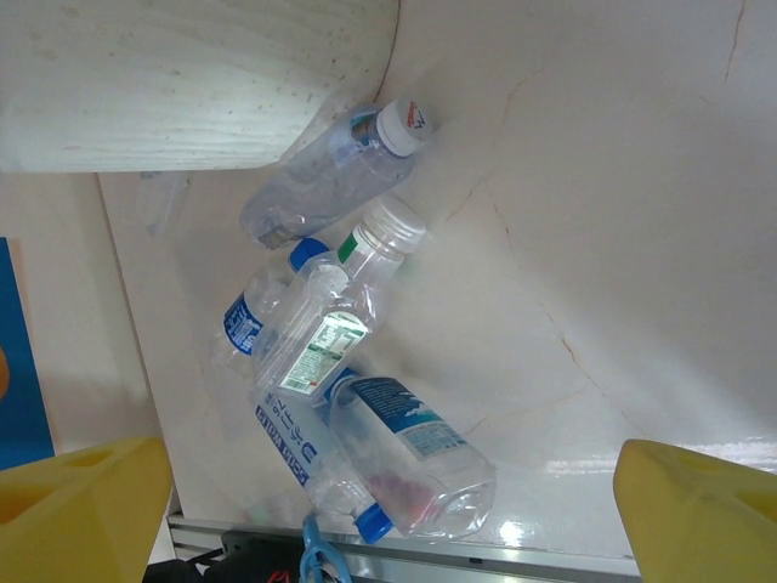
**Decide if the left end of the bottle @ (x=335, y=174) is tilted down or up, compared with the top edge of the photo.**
down

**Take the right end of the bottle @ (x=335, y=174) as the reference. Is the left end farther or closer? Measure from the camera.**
farther

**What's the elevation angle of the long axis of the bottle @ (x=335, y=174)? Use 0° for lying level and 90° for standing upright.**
3°

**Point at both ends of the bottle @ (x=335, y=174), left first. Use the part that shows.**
(x=250, y=237) and (x=422, y=110)

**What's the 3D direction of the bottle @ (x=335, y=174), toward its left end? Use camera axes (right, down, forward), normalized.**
x=-0.70, y=0.30, z=0.65

